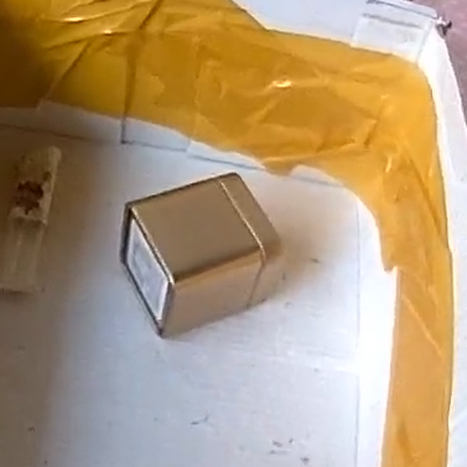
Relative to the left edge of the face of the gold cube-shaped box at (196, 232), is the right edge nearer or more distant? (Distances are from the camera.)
More distant
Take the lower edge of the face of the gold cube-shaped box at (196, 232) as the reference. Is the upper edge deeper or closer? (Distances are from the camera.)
Deeper
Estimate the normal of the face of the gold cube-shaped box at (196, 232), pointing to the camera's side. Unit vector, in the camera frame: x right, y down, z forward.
x=0.20, y=-0.54, z=-0.82
